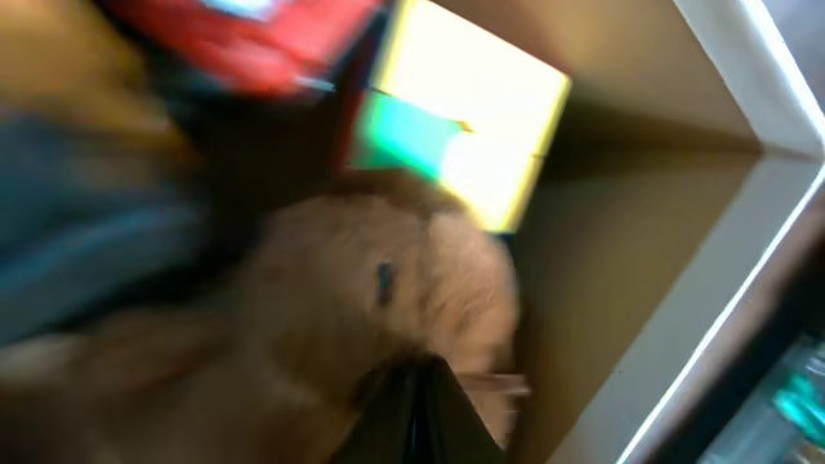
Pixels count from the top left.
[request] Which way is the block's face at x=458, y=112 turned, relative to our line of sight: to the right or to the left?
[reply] Right
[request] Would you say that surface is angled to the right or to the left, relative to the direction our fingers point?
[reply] Right
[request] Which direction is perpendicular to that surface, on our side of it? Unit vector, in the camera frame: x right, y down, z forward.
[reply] [0.26, 0.18, -0.95]
